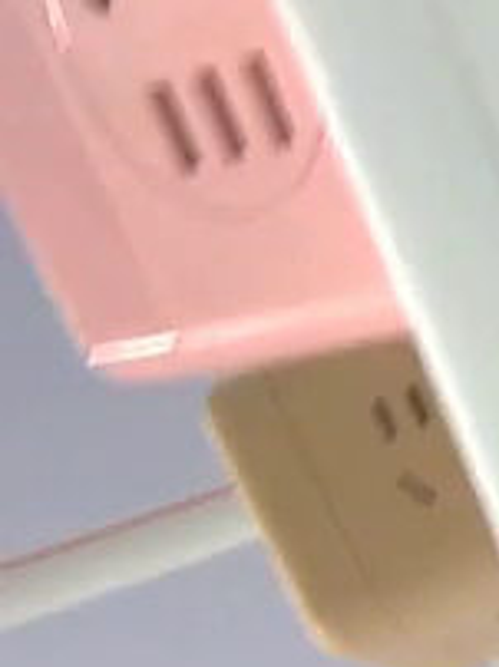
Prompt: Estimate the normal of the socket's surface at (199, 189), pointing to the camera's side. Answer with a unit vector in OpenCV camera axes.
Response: [-0.65, 0.26, -0.72]

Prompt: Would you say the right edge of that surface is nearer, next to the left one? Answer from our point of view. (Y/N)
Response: Y

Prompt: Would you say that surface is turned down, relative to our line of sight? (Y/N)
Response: Y

